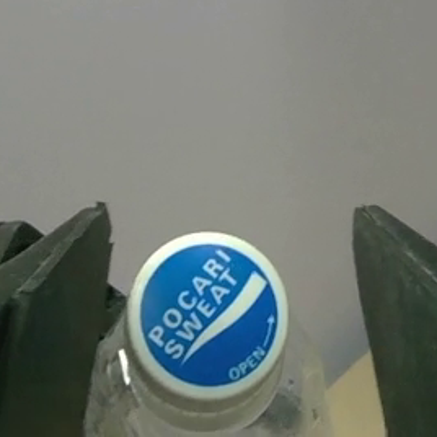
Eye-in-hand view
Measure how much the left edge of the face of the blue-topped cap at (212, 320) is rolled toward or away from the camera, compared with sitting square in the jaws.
Toward by 1°.
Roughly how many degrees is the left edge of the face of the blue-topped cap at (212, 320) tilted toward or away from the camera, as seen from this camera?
Away by 1°.
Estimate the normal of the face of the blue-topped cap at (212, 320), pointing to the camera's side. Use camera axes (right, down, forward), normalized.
x=-0.01, y=-0.06, z=-1.00
